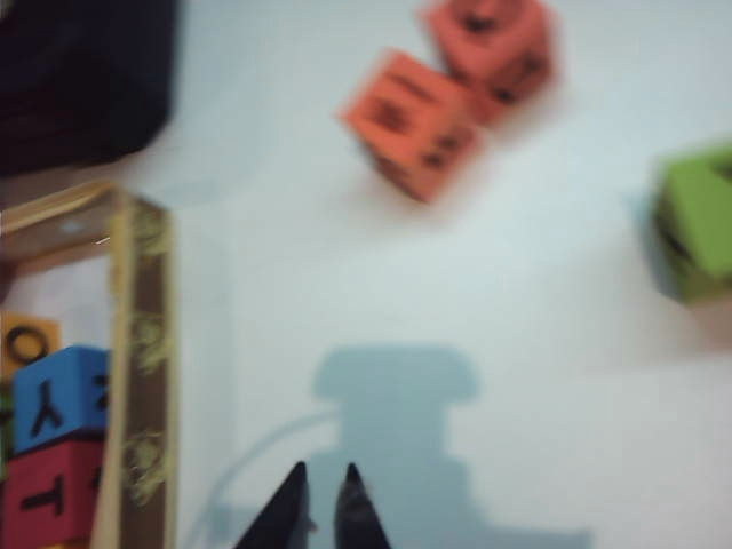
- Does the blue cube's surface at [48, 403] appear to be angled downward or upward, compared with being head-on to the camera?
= up
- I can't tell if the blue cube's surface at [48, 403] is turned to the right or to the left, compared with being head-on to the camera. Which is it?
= left
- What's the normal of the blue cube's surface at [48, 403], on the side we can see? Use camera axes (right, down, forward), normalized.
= [-0.34, -0.29, -0.90]
